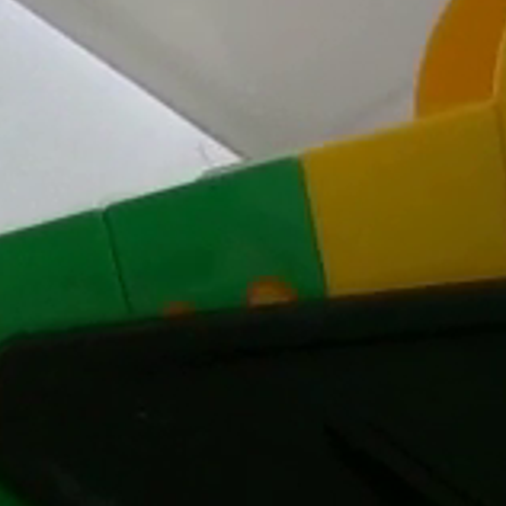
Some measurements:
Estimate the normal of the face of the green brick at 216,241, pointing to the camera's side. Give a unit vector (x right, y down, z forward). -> x=0.07, y=0.04, z=-1.00
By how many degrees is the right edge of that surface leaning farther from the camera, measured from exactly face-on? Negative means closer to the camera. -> 2
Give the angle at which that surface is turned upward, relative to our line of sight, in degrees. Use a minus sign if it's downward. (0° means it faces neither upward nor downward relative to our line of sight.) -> -2
